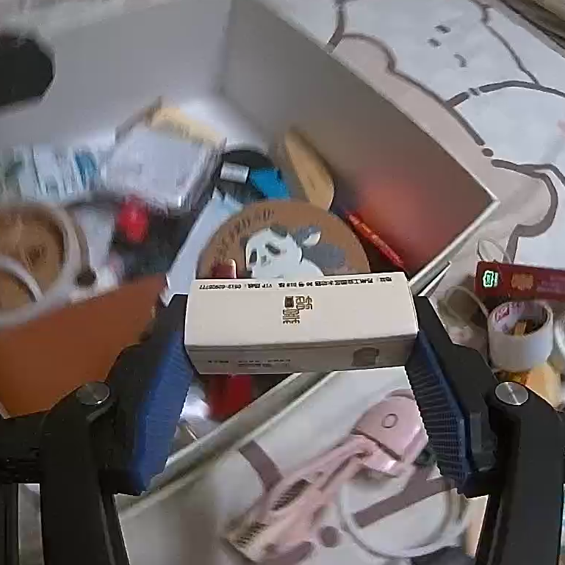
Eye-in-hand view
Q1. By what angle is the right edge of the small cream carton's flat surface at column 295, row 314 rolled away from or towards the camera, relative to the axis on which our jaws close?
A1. Towards the camera by 1 deg

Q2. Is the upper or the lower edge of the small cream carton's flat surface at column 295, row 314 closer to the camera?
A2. The lower edge

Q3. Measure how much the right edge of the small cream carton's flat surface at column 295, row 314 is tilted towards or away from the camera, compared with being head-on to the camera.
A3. Towards the camera by 2 deg

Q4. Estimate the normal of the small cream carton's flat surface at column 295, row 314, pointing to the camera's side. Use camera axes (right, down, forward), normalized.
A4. [-0.05, -0.53, -0.84]

